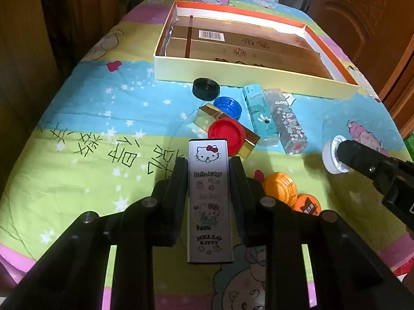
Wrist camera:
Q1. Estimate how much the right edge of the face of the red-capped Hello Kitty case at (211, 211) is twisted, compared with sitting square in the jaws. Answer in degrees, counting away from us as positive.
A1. 3

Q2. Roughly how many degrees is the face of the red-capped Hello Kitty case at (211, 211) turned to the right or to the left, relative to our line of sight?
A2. 5° right

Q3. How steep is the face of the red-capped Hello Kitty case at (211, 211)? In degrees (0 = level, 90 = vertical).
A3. 13°

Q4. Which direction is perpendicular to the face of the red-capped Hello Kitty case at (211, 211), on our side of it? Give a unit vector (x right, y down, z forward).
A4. (0.06, -0.33, -0.94)

